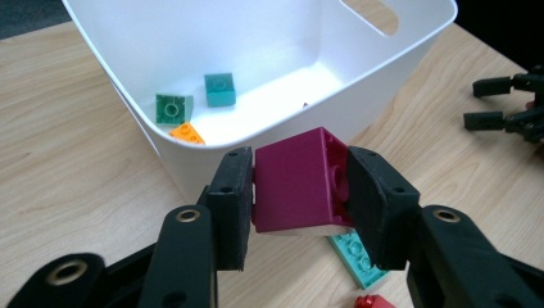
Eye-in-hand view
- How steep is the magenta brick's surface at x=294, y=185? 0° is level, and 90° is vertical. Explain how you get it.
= Normal (right, down, forward): [-0.53, -0.27, -0.80]
Up: [0.12, -0.49, -0.86]
Result: 40°
